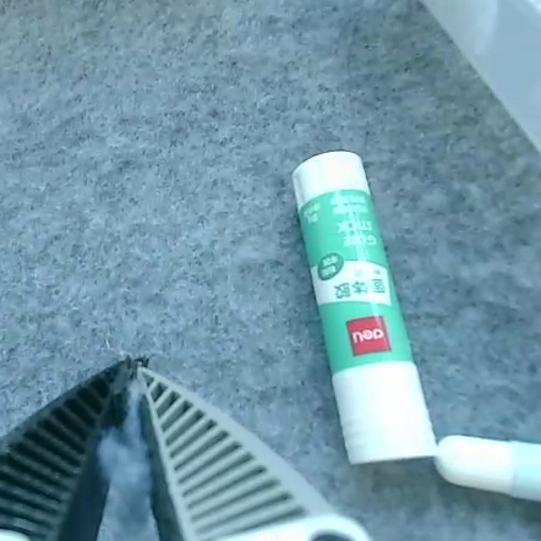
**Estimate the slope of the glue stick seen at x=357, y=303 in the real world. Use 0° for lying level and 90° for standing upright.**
2 degrees

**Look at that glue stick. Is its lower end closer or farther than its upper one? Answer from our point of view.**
Closer

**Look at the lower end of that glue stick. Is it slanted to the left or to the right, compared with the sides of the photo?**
To the right

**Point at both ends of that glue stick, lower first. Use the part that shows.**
x=393, y=460 and x=324, y=154

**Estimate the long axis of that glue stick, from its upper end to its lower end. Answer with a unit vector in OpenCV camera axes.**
(0.16, 0.93, -0.34)

